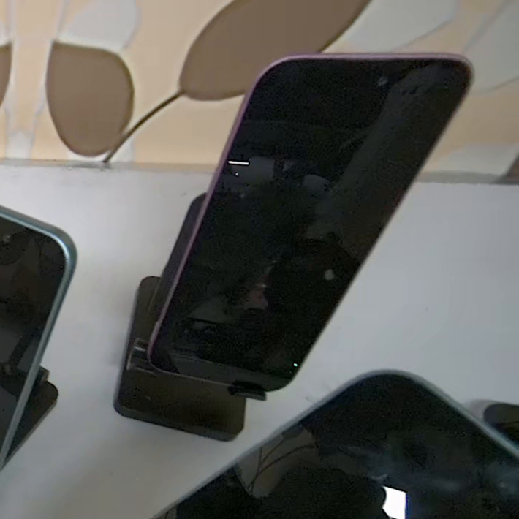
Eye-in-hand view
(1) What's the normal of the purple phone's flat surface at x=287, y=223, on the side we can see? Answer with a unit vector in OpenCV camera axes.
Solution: [0.14, 0.35, -0.93]
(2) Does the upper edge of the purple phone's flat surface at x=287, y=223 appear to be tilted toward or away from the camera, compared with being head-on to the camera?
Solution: toward
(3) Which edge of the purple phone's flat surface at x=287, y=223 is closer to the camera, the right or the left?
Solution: left
